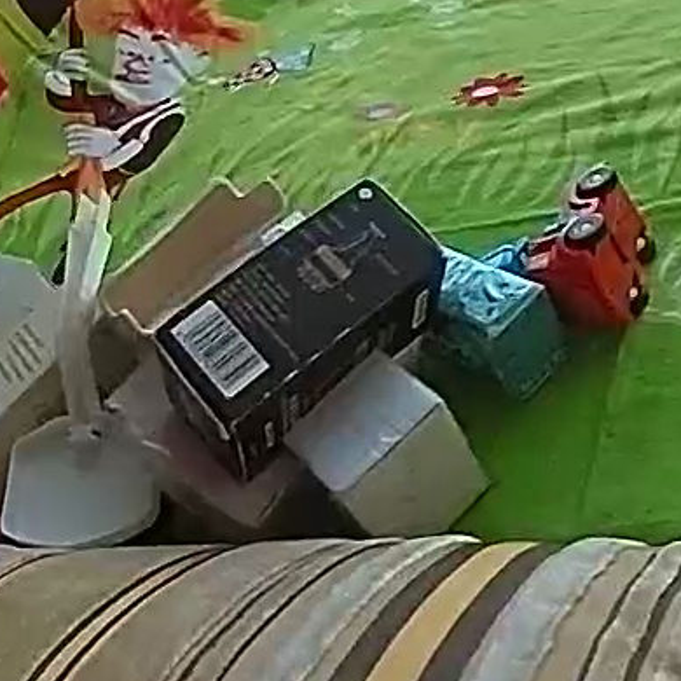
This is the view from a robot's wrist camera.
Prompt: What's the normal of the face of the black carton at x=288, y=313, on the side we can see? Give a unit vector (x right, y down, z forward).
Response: [0.03, -0.48, -0.88]

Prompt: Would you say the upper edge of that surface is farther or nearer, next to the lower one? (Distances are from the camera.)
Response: Farther.

